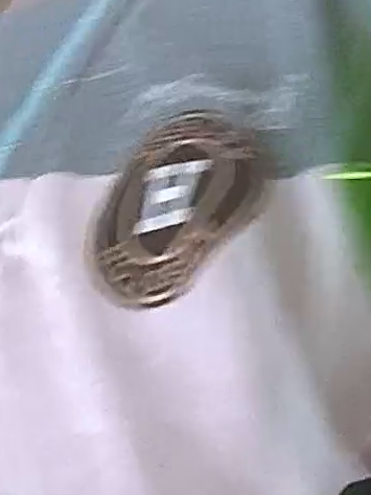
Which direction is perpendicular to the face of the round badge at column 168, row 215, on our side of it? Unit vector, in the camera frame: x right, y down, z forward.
(-0.49, -0.53, -0.69)
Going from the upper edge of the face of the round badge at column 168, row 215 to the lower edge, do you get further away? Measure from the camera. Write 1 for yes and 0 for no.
0
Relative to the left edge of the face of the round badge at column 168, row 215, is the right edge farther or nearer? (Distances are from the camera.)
Nearer
